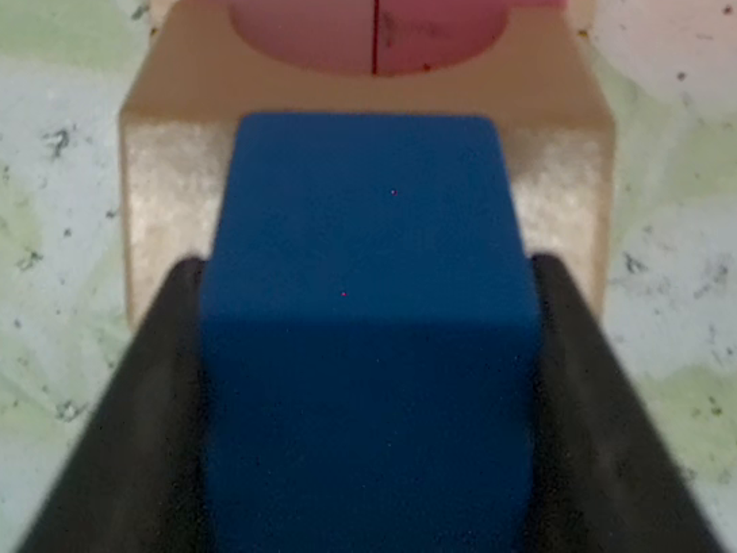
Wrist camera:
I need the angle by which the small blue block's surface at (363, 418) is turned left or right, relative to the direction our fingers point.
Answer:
1° left.
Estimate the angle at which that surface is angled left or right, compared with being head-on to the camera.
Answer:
1° left.
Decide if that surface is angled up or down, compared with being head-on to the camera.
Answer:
Down.
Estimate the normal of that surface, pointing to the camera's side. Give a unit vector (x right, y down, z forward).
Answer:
[-0.01, 0.56, -0.83]
